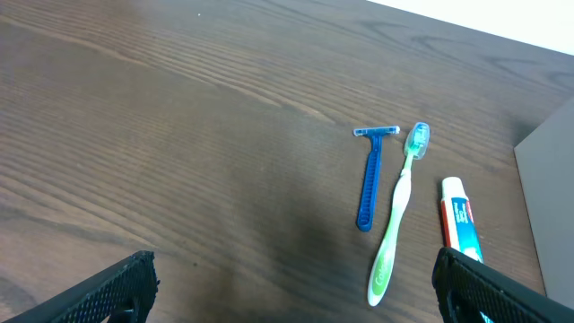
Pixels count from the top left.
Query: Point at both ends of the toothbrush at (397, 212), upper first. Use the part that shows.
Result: (419, 122) and (372, 306)
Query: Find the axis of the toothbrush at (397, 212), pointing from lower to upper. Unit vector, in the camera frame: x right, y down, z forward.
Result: [0.43, -0.68, 0.60]
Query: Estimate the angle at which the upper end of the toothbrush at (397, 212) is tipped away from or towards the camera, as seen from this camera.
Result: 40° away from the camera.
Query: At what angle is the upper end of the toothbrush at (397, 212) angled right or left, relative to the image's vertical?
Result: 14° right.
